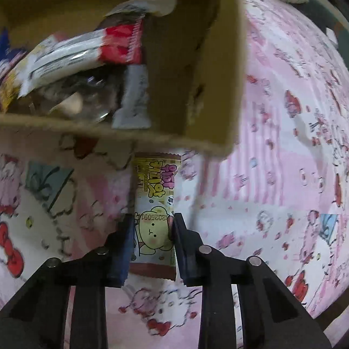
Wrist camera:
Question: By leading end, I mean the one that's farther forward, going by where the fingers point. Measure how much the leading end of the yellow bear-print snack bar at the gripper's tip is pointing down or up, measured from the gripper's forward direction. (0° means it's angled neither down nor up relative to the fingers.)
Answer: Up by 63°

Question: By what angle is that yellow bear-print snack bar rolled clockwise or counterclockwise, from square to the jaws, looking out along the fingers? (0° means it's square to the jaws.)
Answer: Counterclockwise by 1°

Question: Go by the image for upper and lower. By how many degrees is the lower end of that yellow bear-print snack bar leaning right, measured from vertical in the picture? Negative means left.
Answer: 0

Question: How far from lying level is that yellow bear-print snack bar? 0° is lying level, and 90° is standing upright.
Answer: 7°

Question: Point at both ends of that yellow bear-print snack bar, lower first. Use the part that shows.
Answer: (154,279) and (153,153)

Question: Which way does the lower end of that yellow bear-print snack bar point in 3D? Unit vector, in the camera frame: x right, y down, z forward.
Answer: [0.04, 0.97, -0.22]

